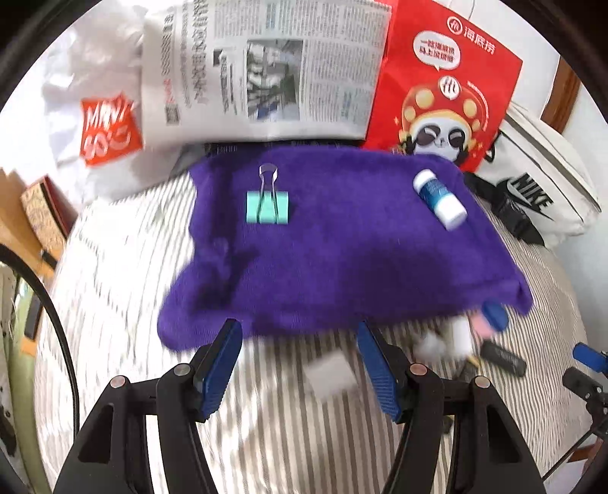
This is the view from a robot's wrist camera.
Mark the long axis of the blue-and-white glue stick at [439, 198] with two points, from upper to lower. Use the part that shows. [418, 173] and [459, 225]
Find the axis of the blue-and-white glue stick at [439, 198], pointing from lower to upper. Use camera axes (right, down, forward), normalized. (-0.32, -0.80, 0.51)
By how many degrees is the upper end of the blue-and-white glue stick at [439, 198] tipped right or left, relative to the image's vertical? left by 38°
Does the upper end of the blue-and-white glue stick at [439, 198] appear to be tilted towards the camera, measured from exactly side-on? no
